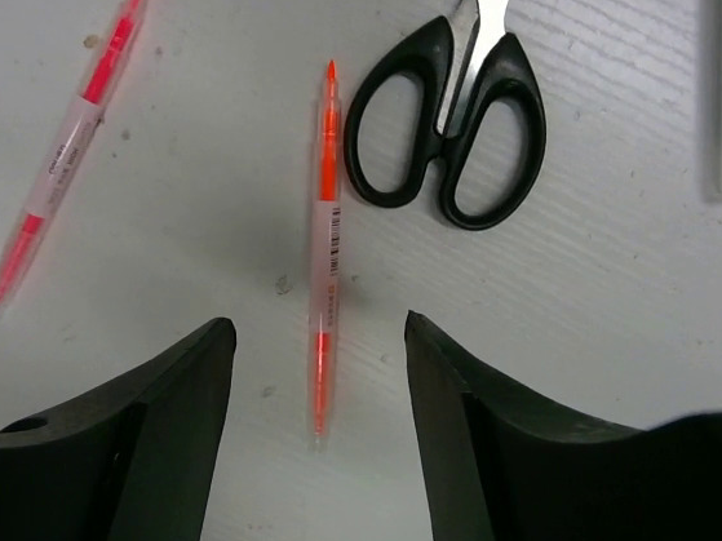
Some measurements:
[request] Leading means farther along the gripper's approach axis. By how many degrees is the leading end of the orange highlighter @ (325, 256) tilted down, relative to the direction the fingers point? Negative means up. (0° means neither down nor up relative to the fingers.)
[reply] -56
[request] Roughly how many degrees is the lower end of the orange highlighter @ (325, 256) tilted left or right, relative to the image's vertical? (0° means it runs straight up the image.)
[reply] 2 deg left.
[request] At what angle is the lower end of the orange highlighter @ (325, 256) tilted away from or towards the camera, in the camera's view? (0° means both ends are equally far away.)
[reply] 18 deg away from the camera.
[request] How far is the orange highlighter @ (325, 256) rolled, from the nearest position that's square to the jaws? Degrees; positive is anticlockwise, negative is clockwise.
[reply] -4
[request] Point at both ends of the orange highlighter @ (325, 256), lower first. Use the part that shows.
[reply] (318, 448) and (332, 62)
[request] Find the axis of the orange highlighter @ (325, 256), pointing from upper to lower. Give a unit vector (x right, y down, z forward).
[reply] x=-0.06, y=0.95, z=0.30
